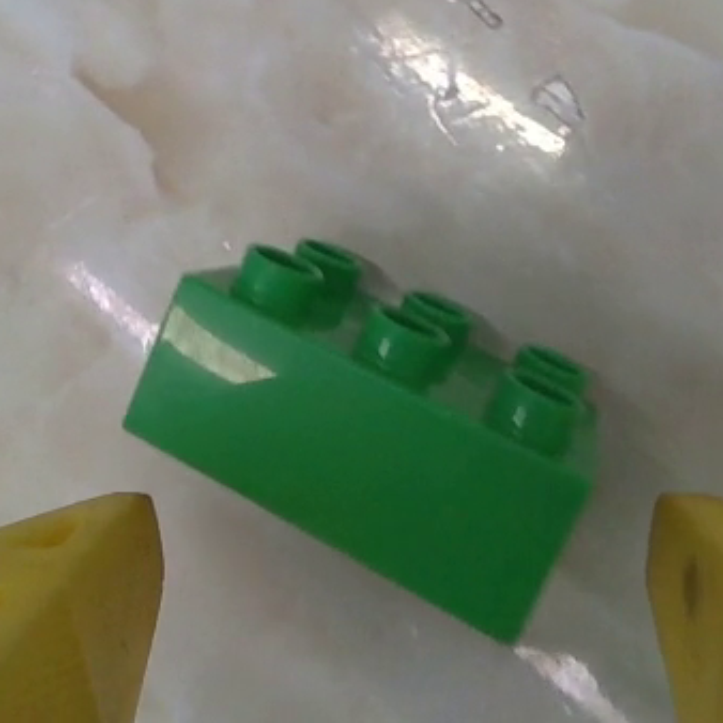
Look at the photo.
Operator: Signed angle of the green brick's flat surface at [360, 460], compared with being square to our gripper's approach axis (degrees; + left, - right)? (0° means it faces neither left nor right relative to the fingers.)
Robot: 15
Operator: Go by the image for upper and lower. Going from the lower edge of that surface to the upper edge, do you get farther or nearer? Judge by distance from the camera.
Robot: nearer
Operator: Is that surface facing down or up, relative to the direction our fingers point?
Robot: up
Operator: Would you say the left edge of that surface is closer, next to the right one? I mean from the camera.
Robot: no
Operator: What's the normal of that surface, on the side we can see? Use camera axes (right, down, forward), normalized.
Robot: x=-0.27, y=0.19, z=-0.94
